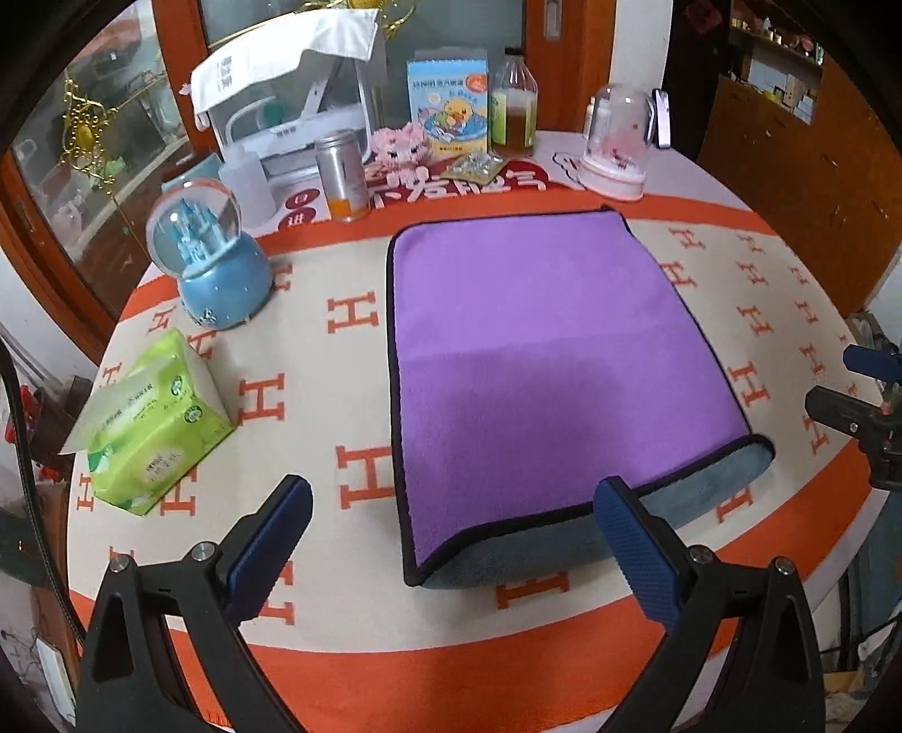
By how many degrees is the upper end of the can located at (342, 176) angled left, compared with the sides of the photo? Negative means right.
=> 10
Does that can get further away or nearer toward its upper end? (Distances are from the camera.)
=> nearer
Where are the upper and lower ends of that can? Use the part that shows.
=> (334, 132) and (350, 221)
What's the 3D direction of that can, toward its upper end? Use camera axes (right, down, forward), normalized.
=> x=-0.03, y=-0.67, z=-0.74
